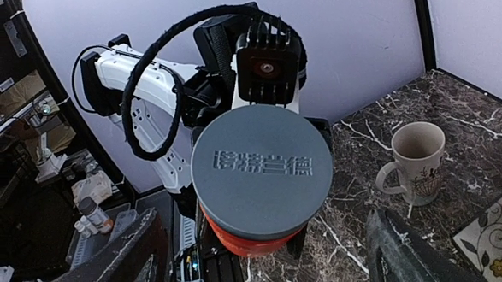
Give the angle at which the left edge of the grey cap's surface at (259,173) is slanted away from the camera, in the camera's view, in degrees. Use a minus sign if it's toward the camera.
-2
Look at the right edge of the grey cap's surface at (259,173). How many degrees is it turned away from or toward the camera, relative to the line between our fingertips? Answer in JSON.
{"direction": "away", "degrees": 4}
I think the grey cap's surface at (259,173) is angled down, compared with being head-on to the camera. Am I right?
no
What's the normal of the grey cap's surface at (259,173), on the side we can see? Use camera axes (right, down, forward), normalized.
[0.02, -0.41, -0.91]
